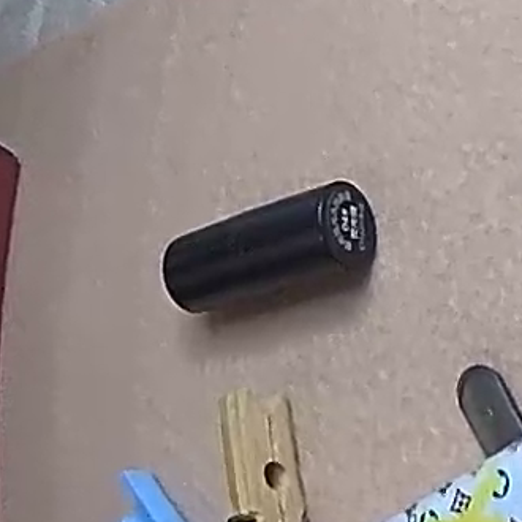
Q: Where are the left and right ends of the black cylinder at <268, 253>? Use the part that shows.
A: <163, 285> and <375, 222>
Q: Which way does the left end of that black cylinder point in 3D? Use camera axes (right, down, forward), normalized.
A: x=-0.71, y=0.20, z=0.68
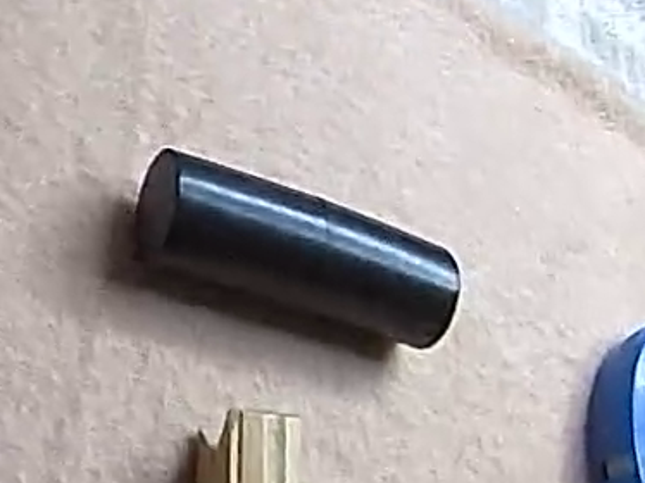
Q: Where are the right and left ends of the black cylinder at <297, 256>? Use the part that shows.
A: <454, 318> and <136, 200>
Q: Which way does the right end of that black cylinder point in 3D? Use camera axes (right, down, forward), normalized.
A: x=0.84, y=0.28, z=0.46
